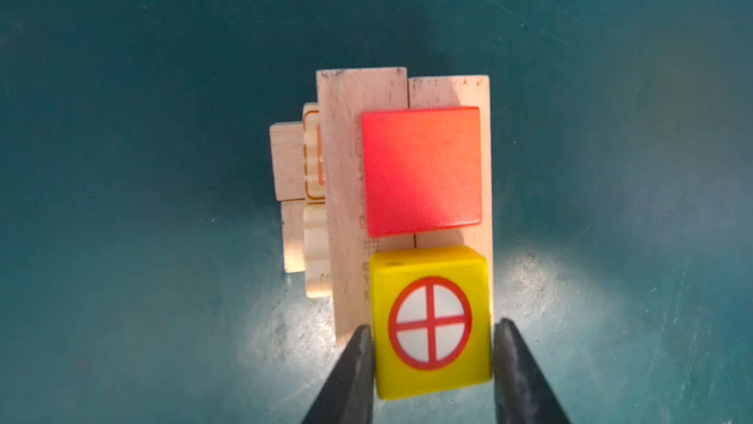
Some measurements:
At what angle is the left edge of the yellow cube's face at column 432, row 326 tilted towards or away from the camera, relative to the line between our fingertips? towards the camera by 8 deg
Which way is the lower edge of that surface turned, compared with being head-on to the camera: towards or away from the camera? away from the camera
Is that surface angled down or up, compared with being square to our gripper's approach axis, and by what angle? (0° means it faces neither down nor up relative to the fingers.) up by 27 deg
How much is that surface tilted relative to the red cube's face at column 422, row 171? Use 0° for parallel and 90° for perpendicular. 3 deg
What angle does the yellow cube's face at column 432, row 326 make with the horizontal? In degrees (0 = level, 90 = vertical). 8 deg
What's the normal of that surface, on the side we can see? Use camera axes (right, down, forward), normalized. x=0.01, y=0.21, z=-0.98
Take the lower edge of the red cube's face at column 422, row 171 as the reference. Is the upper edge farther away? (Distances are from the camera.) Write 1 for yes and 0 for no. 0
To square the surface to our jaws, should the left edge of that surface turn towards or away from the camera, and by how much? turn it away from the camera by 7 deg
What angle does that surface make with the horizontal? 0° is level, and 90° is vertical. 7 deg
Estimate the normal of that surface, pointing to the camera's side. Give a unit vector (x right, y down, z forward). x=-0.01, y=0.26, z=-0.96
